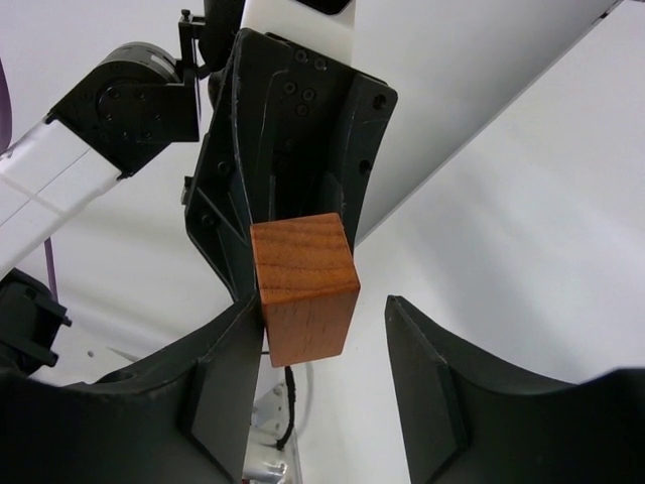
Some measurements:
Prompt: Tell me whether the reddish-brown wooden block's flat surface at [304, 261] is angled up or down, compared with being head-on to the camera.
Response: Up

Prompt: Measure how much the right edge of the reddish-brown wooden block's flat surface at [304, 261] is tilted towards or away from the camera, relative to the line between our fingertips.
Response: Away by 4 deg

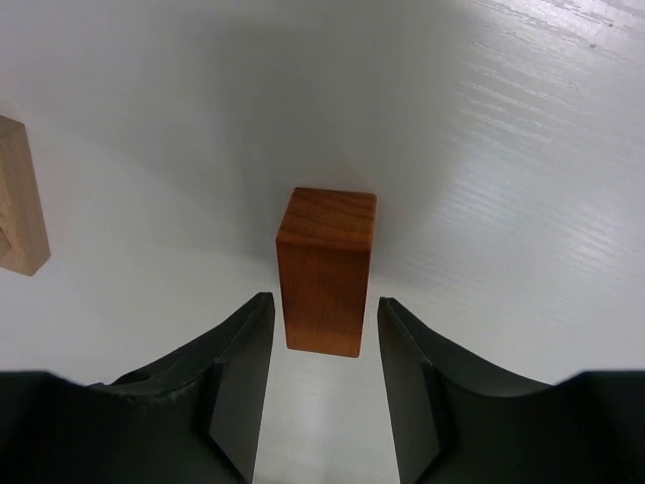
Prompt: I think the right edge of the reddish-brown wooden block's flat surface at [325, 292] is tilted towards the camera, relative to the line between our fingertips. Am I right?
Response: Yep

